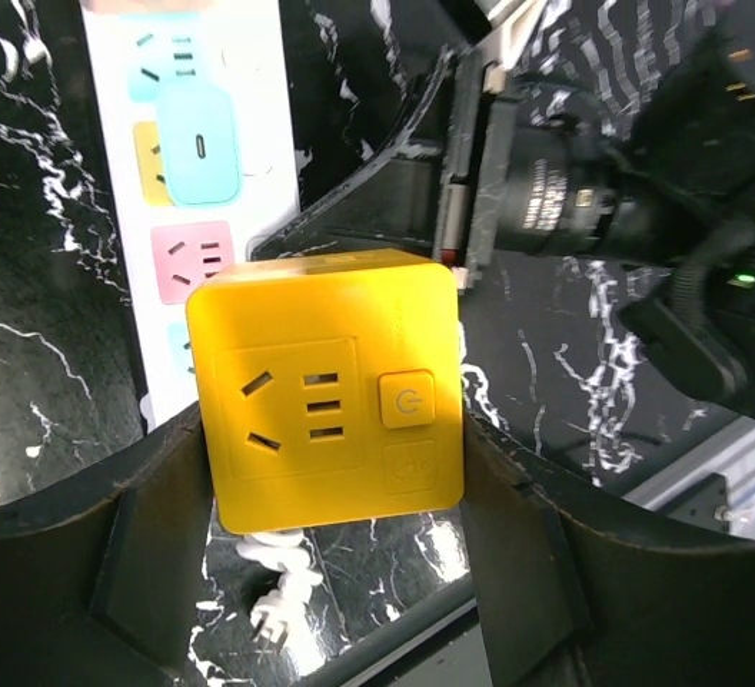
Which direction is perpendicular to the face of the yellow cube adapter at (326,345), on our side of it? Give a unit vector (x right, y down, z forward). (0.12, 0.21, -0.97)
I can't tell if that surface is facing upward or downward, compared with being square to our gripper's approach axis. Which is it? Upward
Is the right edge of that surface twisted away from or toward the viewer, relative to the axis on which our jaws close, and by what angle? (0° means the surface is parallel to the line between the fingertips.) 4° away from the viewer
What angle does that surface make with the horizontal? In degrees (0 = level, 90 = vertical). 22°
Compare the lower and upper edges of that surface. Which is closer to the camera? The upper edge
